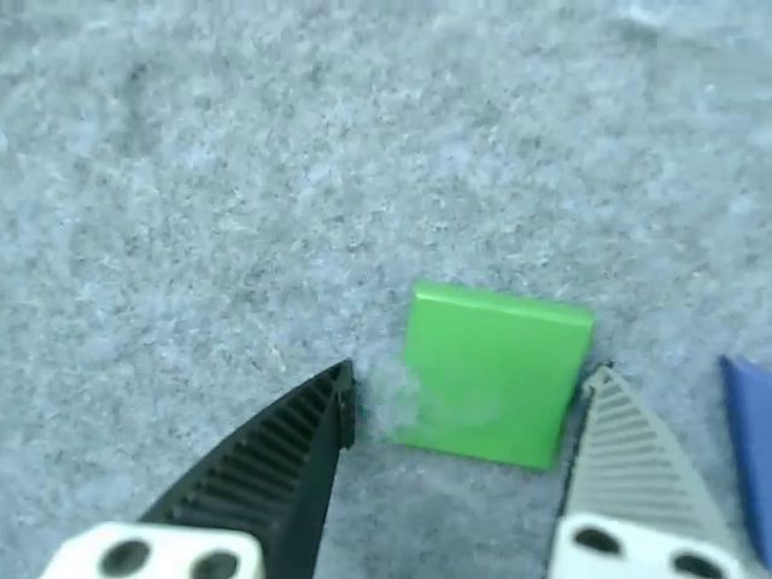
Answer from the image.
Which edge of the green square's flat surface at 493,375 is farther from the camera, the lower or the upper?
the lower edge
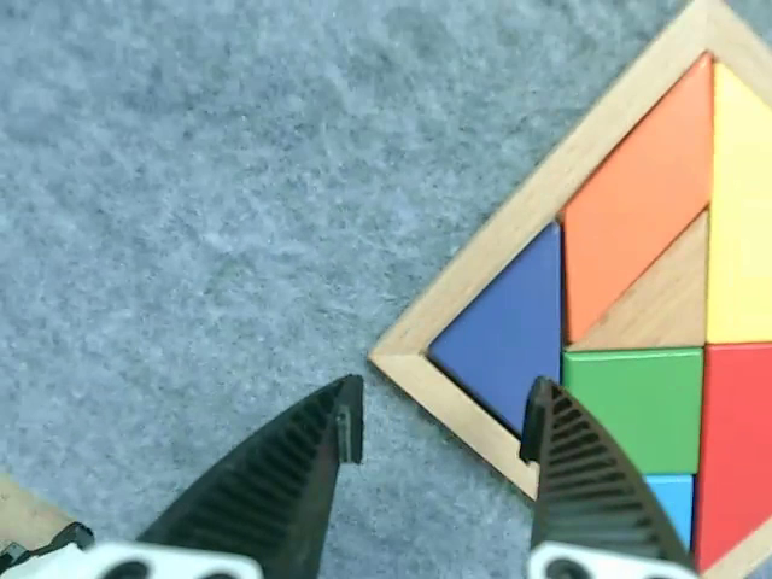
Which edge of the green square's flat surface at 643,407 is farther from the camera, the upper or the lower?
the lower edge
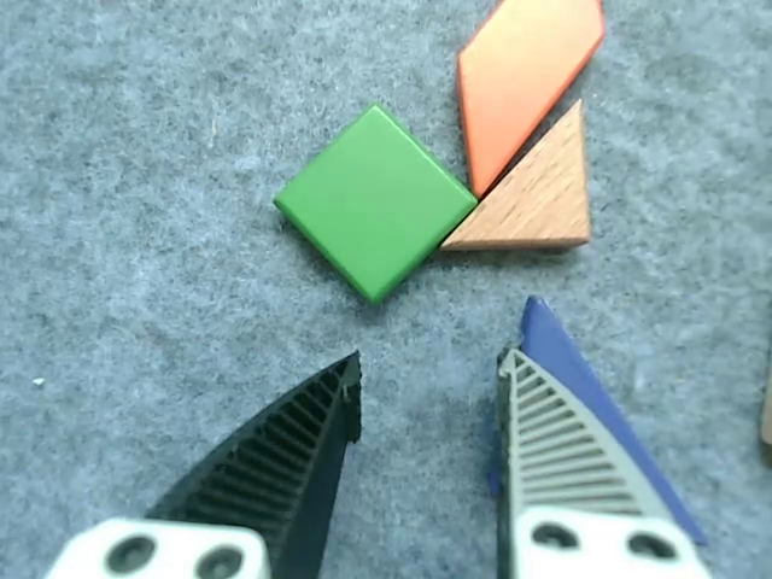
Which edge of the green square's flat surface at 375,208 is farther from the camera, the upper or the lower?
the upper edge
